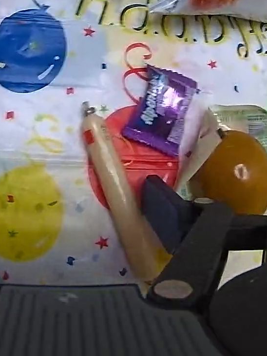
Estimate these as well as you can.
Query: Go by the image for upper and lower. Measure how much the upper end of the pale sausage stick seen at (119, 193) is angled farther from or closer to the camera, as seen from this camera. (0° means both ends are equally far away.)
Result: closer by 5 degrees
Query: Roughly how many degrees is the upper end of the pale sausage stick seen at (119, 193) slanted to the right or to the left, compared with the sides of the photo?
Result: left by 21 degrees
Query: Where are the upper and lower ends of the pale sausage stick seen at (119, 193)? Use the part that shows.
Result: (84, 103) and (153, 282)
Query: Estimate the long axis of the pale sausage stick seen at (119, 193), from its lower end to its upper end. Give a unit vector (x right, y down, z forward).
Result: x=-0.37, y=-0.93, z=-0.05
